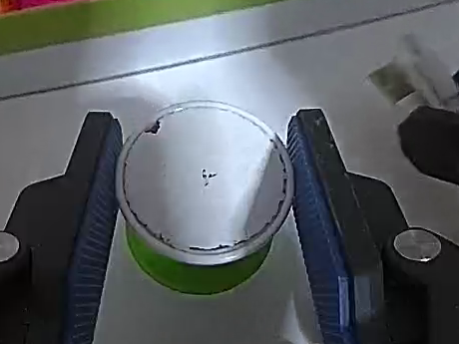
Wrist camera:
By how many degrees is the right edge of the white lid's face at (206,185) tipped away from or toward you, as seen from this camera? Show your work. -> Normal (right, down, forward): (0.10, -0.33, -0.94)
Result: Away by 4 degrees
